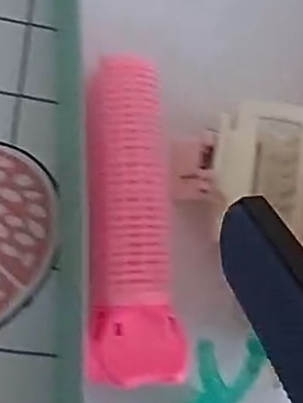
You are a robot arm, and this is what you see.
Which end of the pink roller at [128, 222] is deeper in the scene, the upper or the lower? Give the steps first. Ends: lower [128, 388]; upper [120, 54]
Axis, upper to lower (right, down, forward): x=0.06, y=0.97, z=-0.22
Result: the upper end
